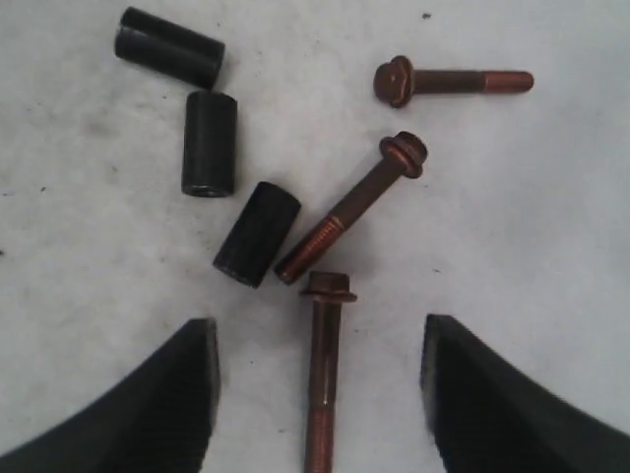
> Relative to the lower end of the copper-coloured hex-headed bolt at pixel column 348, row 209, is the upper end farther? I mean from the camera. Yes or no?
Yes.
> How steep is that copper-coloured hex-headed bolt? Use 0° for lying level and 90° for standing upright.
3°.
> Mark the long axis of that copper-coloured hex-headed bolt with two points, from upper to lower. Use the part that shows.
column 419, row 139 and column 280, row 278
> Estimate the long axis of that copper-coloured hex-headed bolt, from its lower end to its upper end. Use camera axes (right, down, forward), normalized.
x=0.69, y=-0.69, z=0.21
